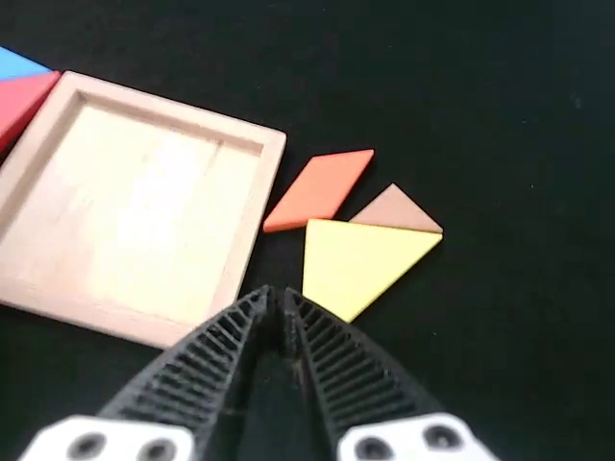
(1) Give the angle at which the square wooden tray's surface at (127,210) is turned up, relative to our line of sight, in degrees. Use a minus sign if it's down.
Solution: 26
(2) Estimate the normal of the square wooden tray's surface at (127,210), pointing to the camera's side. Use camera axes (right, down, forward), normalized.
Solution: [0.12, -0.39, -0.91]
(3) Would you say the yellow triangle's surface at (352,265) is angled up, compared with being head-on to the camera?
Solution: yes
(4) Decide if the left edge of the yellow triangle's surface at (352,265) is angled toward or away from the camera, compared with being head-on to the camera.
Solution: toward
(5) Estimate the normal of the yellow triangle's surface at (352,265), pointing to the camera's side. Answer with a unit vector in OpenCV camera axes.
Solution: [0.10, -0.37, -0.92]
